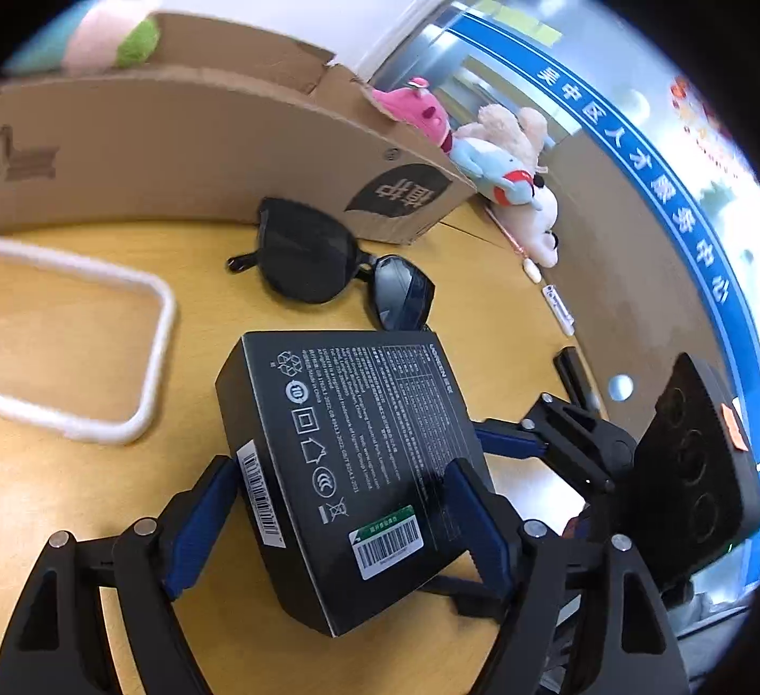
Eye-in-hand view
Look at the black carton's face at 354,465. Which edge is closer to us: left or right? left
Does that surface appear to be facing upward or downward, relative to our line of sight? up
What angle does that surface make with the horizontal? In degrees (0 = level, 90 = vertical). 3 degrees
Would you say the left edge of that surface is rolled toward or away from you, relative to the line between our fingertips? toward
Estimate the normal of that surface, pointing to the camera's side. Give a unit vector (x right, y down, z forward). (0.60, -0.42, -0.68)
